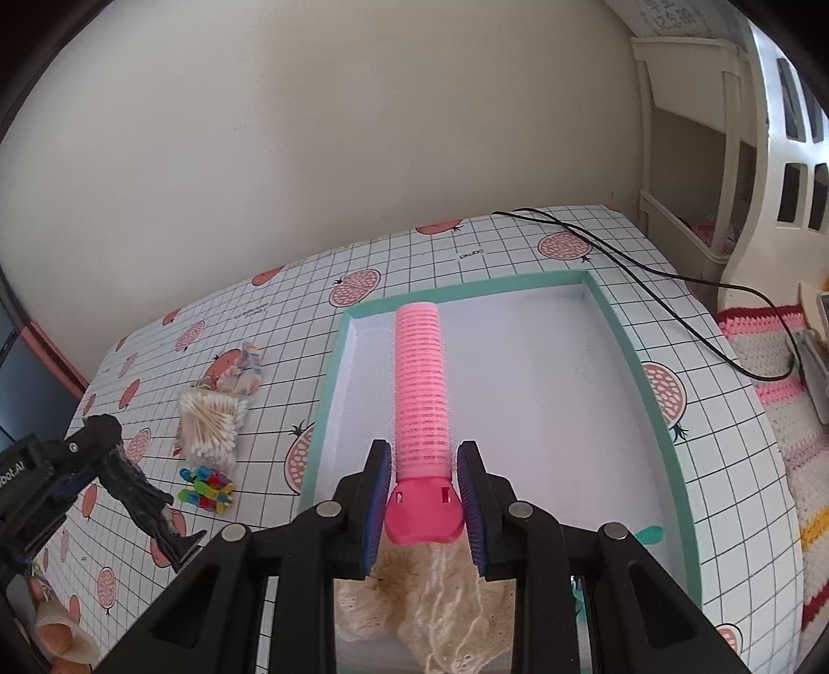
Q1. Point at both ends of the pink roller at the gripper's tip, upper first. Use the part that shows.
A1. (417, 302) and (425, 544)

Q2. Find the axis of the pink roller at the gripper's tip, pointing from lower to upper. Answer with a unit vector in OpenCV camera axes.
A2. x=-0.02, y=-0.80, z=0.60

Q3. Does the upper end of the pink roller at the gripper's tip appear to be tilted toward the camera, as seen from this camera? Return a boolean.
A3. false

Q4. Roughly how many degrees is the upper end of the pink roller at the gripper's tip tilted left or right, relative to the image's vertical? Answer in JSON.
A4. {"direction": "left", "degrees": 2}

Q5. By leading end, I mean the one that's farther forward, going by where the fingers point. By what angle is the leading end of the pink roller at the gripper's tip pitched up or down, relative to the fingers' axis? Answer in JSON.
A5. {"direction": "up", "degrees": 44}

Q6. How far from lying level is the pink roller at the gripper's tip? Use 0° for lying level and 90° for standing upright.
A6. 9°

